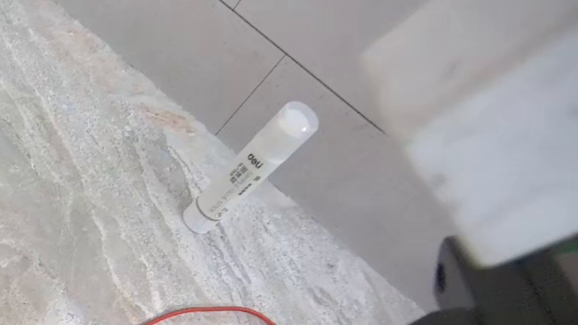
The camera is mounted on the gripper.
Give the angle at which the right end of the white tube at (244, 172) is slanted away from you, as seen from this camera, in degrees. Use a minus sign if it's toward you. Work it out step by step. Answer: Ends: right (311, 109); left (188, 226)
Axis, left to right (right, down, forward): [0.66, -0.61, -0.44]
Result: -29
